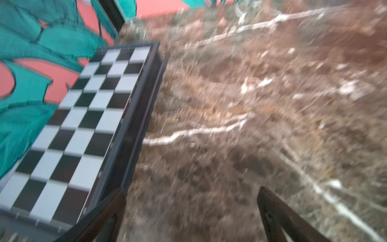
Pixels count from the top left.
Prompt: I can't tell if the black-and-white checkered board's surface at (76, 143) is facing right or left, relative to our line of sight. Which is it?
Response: Left

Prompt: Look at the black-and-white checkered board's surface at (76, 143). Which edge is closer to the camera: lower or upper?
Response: Lower

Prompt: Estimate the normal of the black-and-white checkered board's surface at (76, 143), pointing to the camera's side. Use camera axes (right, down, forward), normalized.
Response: (-0.16, -0.47, -0.86)

